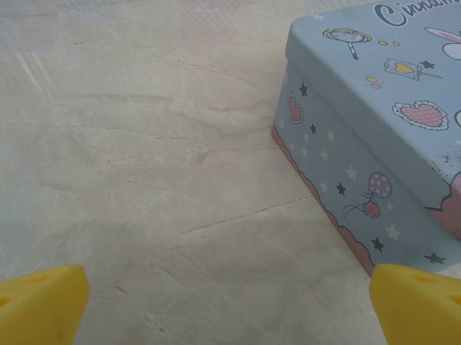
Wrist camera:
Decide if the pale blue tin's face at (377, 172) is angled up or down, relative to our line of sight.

Down.

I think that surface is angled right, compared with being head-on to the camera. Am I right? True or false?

False.

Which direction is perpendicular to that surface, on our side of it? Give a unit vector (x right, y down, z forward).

(-0.91, 0.33, -0.25)

